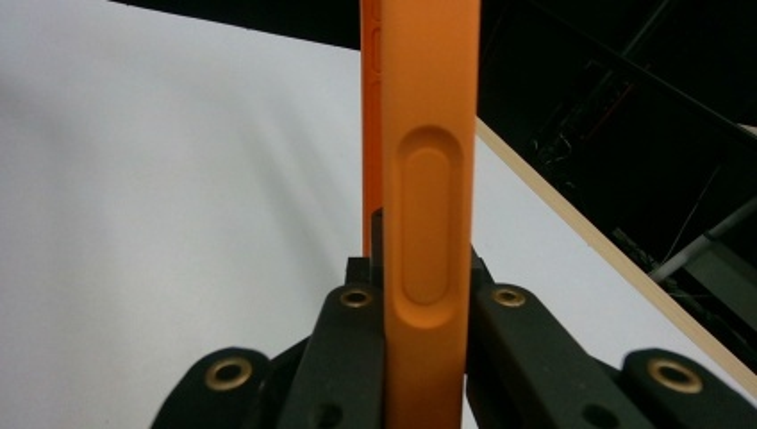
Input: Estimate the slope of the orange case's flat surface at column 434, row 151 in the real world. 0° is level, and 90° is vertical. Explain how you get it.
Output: Normal (right, down, forward): (-0.05, 0.29, -0.96)
Up: (0.37, -0.70, -0.61)
Result: 69 deg
